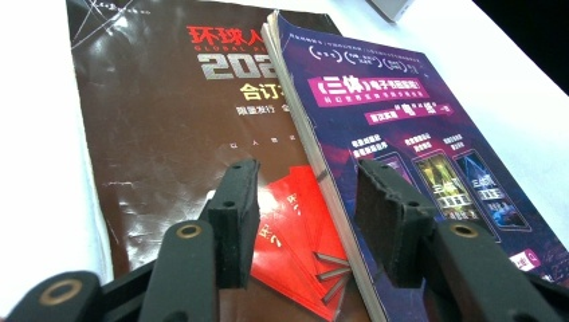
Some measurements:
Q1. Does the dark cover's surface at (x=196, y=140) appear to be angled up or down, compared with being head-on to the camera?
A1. Up

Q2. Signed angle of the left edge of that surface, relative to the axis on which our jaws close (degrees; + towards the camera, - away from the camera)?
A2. 21

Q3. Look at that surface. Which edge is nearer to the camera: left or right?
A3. The left edge

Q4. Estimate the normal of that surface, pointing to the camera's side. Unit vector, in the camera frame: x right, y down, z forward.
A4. [0.37, -0.52, -0.77]

